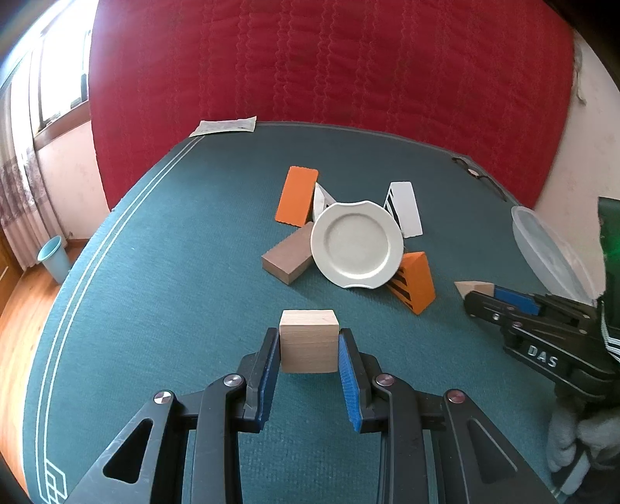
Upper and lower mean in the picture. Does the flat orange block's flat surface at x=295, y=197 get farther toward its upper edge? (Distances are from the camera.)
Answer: yes
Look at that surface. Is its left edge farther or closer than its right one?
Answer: farther
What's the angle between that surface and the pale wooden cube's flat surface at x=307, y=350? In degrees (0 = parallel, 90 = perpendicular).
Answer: 16 degrees
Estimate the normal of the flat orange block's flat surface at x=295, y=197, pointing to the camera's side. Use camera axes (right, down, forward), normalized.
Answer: (-0.17, -0.07, -0.98)
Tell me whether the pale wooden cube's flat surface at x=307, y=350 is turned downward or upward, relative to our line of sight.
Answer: down
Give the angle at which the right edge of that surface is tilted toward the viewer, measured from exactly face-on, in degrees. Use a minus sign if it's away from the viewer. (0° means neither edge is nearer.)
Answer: -3
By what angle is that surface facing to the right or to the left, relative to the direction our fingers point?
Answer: right by 3 degrees
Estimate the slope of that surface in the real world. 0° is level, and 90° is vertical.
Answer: 51 degrees
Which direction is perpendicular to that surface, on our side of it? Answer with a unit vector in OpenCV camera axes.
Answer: (0.06, 0.08, -0.99)
